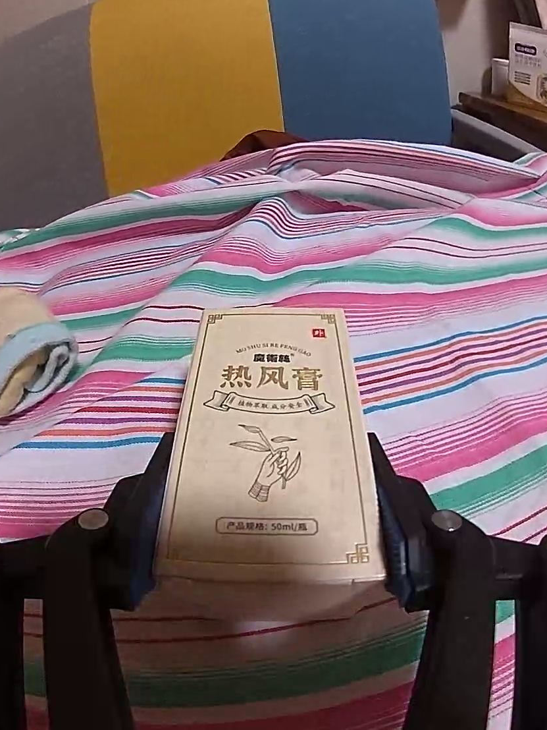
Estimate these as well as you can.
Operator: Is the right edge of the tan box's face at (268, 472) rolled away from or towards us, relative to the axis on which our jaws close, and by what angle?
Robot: 0°.
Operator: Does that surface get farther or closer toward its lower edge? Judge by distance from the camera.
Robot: Closer.
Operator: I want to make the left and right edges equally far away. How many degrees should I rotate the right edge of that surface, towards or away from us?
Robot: 0°.
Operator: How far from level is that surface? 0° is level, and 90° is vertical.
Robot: 4°.
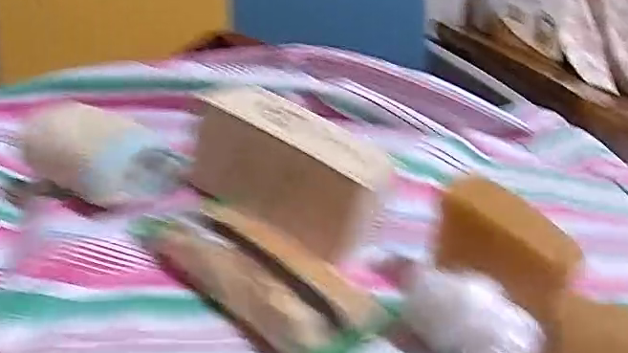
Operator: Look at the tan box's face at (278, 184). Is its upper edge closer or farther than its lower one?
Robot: Closer.
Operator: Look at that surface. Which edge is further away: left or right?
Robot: Left.
